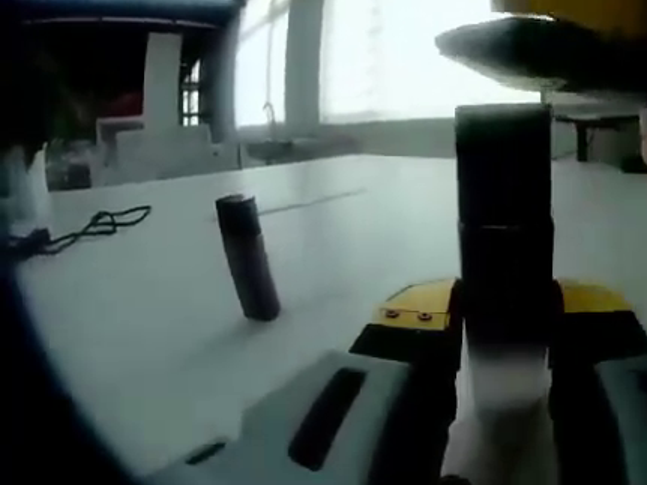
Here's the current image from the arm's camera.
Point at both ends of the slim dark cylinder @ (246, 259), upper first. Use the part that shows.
(234, 195) and (266, 321)

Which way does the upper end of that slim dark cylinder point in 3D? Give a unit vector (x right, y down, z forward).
[-0.08, -0.87, -0.49]

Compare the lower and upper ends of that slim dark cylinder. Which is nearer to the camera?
Upper

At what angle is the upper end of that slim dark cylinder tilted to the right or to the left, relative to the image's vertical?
14 deg left

